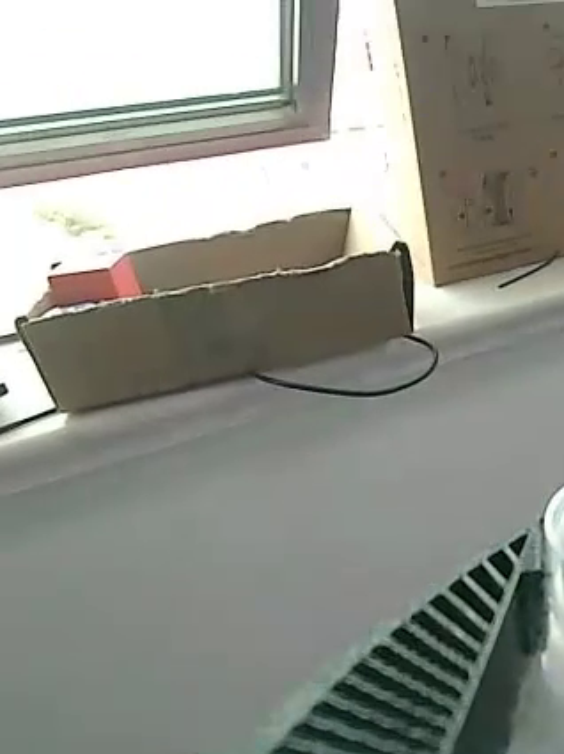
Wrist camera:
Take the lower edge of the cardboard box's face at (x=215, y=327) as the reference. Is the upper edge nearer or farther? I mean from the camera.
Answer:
nearer
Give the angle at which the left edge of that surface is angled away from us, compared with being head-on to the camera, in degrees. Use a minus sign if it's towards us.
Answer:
-3
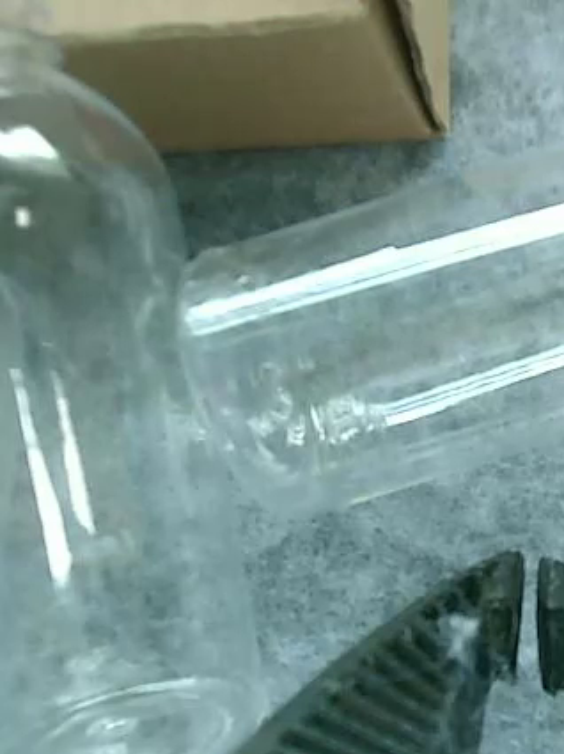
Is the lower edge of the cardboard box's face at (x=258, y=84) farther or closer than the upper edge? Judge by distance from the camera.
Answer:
farther
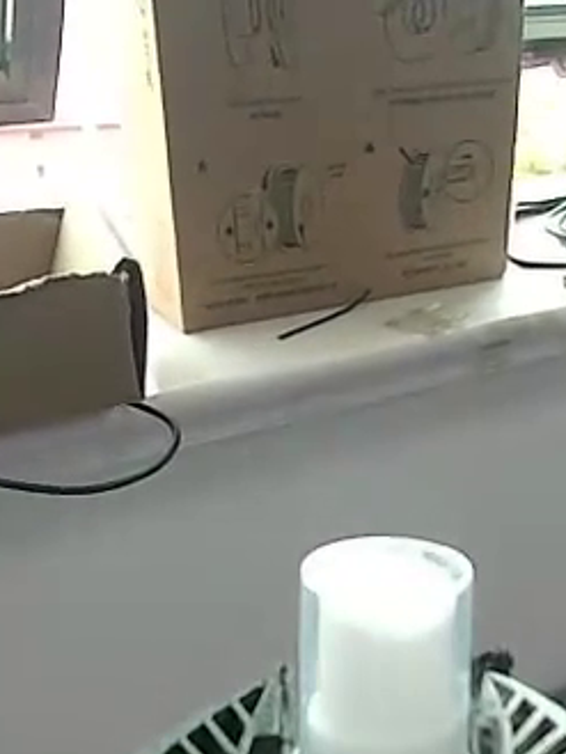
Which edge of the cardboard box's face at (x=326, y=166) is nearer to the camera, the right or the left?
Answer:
the left edge
